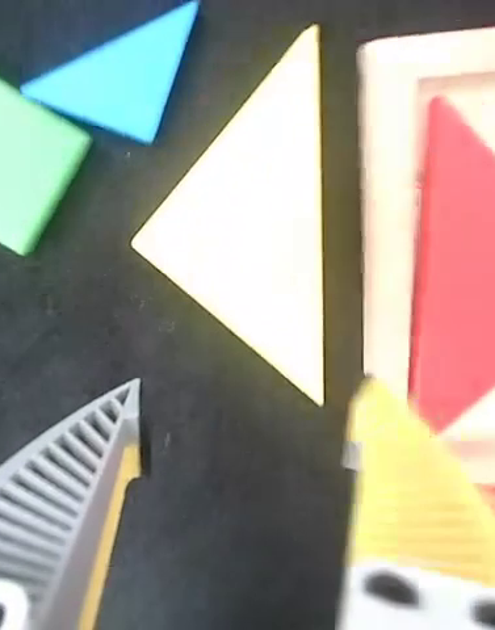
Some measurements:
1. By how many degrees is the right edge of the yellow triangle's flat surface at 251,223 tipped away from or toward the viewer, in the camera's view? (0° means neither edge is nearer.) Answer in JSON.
{"direction": "away", "degrees": 5}
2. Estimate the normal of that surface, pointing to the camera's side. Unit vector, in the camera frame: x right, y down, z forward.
[0.08, 0.28, -0.96]
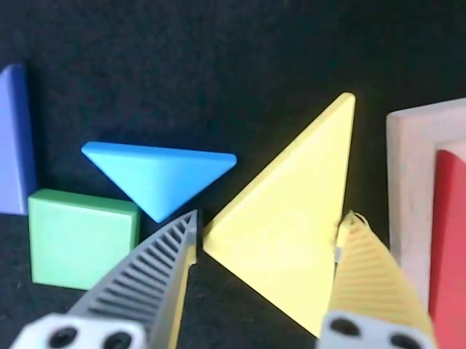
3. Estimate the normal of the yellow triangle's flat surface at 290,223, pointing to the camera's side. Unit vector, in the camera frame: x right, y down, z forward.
[0.02, 0.39, -0.92]
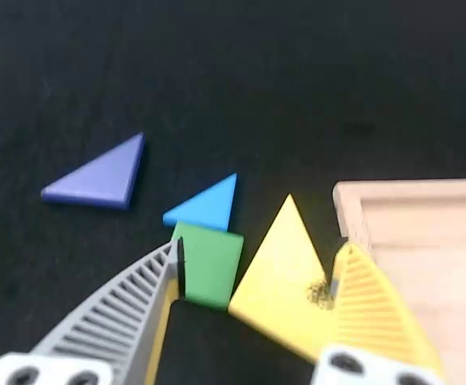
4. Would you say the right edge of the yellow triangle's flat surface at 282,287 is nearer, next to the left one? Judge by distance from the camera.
no
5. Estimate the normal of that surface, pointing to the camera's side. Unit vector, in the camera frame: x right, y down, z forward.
[0.10, -0.48, -0.87]
